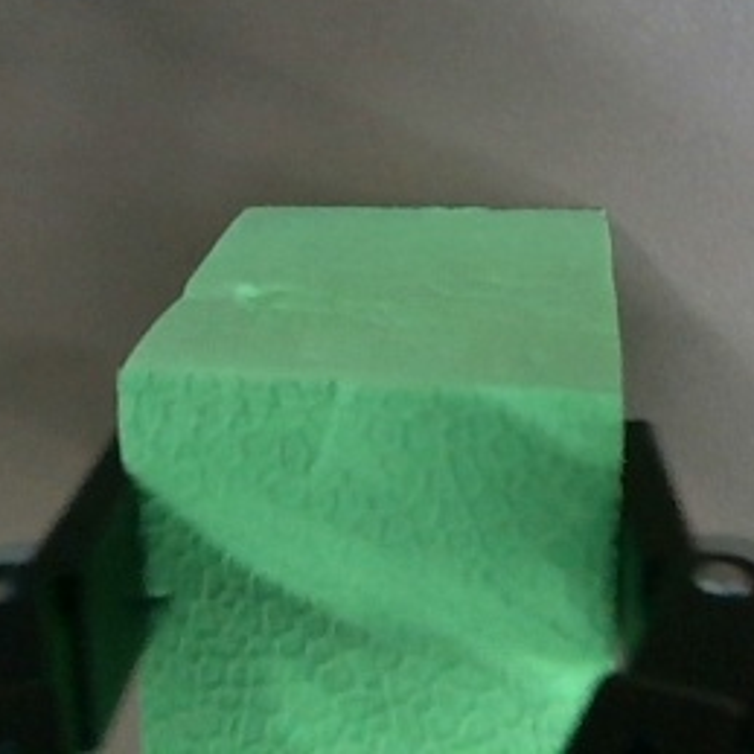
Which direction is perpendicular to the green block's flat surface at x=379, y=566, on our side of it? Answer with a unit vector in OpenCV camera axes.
(-0.15, 0.37, -0.92)

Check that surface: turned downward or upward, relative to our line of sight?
down

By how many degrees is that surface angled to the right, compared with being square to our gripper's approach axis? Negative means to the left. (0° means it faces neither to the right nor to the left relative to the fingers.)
-5

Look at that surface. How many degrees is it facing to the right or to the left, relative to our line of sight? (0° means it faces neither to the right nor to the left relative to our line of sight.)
10 degrees left

